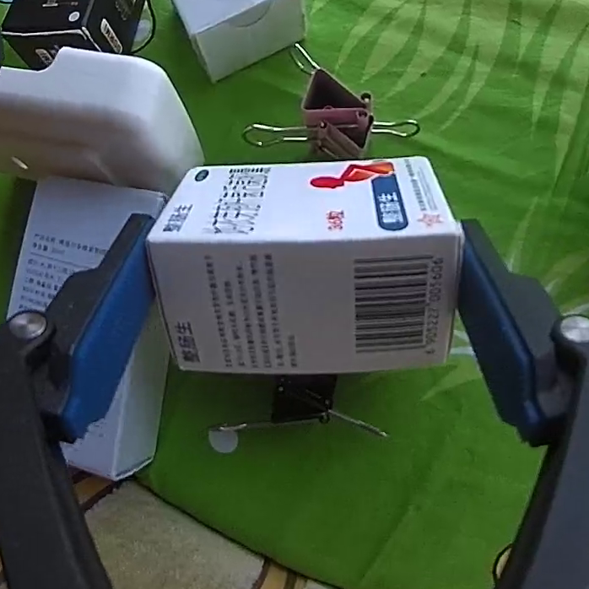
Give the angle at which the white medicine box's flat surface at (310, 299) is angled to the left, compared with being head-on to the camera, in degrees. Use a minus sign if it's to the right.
4
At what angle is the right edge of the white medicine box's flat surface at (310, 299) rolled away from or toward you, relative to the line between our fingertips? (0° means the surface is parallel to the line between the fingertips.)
toward me by 3 deg
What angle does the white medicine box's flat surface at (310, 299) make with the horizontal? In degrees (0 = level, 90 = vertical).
43 deg
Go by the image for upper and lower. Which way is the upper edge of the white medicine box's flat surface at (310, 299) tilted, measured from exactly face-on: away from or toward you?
toward me
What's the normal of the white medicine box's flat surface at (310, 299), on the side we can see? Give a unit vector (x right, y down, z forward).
(-0.08, 0.60, -0.80)
